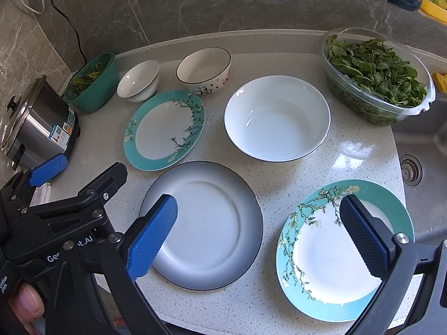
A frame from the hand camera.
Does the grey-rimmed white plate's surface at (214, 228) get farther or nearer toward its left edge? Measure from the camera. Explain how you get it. Normal (right, down, forward): x=-0.25, y=-0.38, z=-0.89
Result: Farther.
